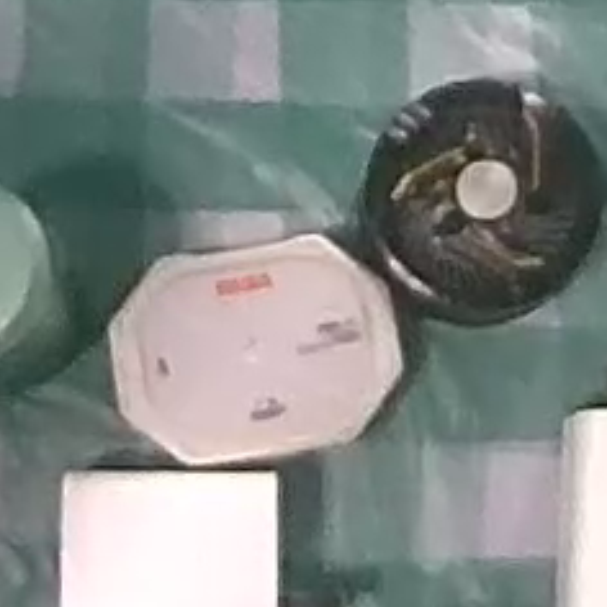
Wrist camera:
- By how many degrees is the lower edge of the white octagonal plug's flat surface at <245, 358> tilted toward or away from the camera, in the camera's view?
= 7° toward the camera.
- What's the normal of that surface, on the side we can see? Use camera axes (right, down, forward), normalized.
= x=0.01, y=-0.16, z=-0.99
